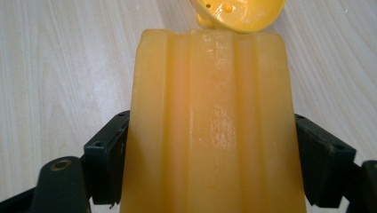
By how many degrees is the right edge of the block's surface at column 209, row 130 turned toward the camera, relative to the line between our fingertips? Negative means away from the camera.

1

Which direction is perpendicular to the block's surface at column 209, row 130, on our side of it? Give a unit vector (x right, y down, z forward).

[0.00, -0.24, -0.97]

